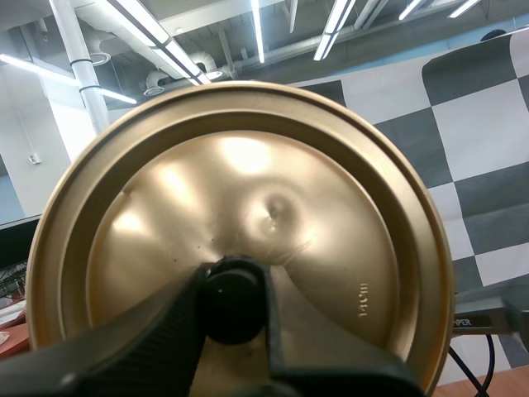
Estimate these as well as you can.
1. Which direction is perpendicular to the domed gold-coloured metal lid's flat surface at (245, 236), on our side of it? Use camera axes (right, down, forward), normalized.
(-0.02, -0.08, -1.00)
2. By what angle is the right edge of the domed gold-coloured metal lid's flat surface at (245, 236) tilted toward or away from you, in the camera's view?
5° toward me.
